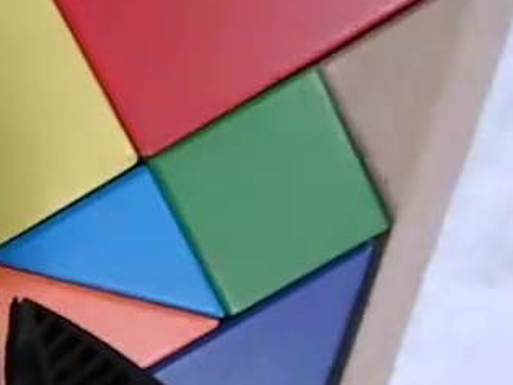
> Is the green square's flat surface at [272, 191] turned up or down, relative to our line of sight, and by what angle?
down by 7 degrees
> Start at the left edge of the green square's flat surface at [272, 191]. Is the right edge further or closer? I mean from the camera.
further
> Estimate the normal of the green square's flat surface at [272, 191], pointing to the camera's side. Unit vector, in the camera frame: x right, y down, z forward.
[0.33, 0.12, -0.93]
